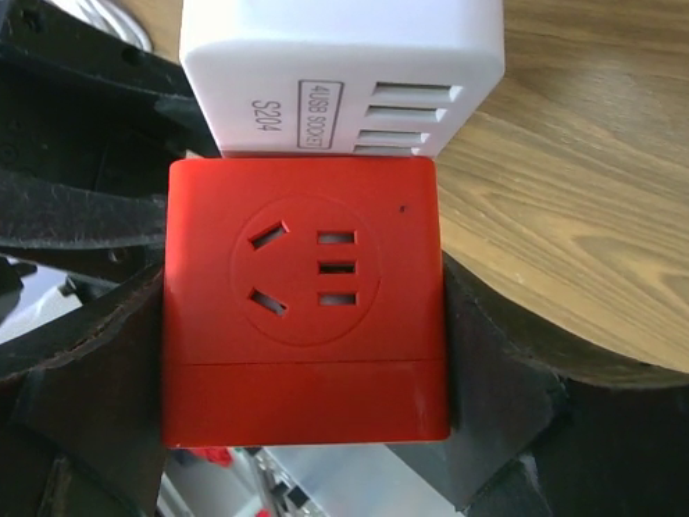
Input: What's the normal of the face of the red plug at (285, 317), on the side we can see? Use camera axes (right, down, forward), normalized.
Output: [0.06, -0.12, -0.99]
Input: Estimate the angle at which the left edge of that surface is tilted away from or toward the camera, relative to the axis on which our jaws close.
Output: 2° toward
